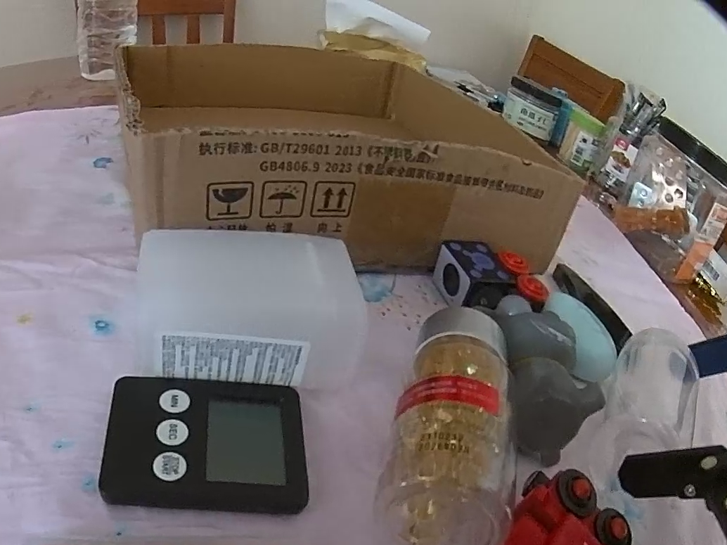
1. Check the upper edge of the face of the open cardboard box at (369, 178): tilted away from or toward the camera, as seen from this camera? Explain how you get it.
Normal (right, down, forward): x=0.38, y=0.59, z=-0.71
Result: toward the camera
